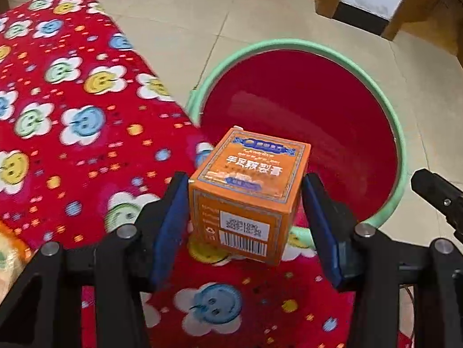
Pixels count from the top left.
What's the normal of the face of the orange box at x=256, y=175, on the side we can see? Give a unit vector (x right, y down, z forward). x=-0.02, y=-0.64, z=-0.77
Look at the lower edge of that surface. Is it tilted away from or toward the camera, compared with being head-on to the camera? toward
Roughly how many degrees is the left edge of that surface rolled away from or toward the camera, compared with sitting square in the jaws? toward by 1 degree
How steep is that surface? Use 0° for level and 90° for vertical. 16 degrees
